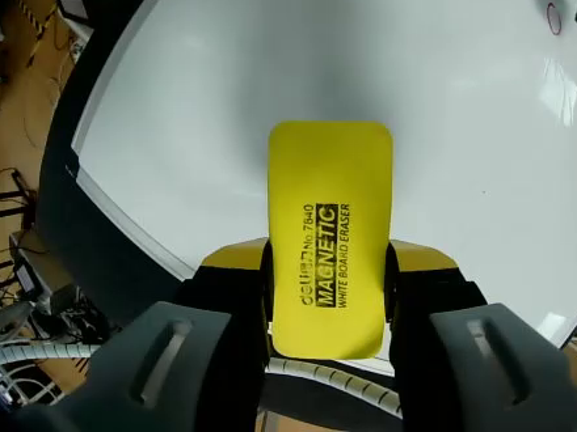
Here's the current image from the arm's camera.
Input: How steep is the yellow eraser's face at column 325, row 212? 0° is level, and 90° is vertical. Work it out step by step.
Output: Normal (right, down, forward): x=-0.09, y=0.11, z=-0.99
Up: x=-0.12, y=0.26, z=-0.96
Result: 9 deg.
